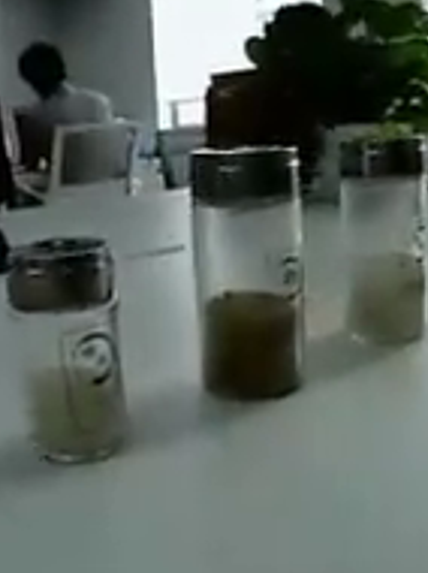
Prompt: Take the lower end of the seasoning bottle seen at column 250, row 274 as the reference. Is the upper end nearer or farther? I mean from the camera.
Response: nearer

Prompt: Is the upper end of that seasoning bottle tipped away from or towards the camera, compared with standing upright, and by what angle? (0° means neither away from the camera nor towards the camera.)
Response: 0 degrees

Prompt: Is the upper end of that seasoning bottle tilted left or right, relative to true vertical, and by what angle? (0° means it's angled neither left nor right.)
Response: left by 1 degree

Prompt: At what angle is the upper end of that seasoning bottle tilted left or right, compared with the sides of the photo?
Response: left by 4 degrees

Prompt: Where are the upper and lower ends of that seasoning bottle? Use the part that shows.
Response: column 241, row 149 and column 256, row 399

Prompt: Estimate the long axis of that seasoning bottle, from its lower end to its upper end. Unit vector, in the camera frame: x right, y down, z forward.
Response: (-0.07, -0.97, -0.24)

